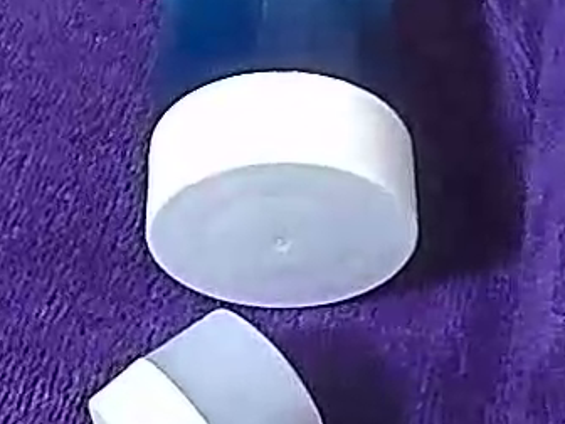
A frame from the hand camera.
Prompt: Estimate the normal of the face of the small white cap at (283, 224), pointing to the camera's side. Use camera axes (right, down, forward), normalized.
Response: (-0.01, 0.79, -0.62)

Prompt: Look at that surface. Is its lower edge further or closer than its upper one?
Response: Further

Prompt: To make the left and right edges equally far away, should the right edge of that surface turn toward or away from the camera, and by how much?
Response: Turn it away from the camera by 1 degree

